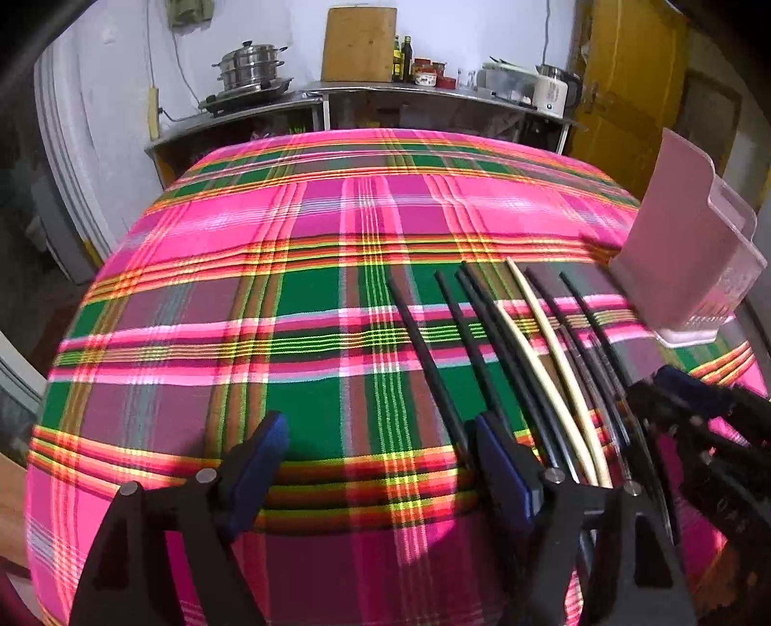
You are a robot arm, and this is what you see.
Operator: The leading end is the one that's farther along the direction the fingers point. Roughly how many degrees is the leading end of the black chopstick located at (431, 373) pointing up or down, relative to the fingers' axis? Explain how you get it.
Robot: Ends: upper (389, 278); lower (471, 468)
Axis, lower to upper (right, down, forward): [-0.29, -0.73, 0.61]
Fingers: [-0.02, -0.19, 0.98]
Result: Up by 39 deg.
